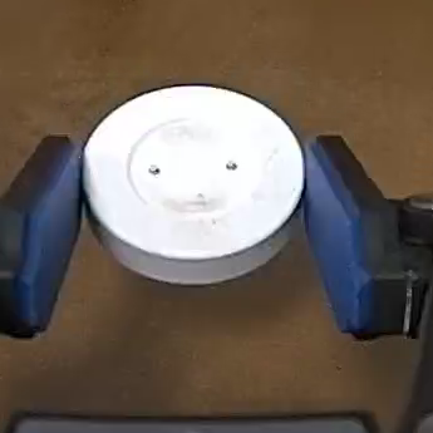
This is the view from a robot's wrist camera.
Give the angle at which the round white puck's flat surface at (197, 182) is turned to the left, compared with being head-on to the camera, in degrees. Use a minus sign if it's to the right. 3
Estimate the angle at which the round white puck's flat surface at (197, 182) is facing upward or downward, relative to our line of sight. 44° upward.
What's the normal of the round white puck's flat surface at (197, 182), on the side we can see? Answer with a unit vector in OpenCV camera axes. [-0.03, -0.67, -0.74]
